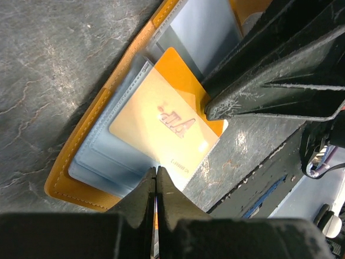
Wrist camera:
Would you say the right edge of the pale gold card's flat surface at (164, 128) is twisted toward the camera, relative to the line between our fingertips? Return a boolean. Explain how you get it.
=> Normal (right, down, forward): (0.60, 0.35, -0.72)
Line between the fingertips: (1.00, 0.00, 0.06)
Result: false
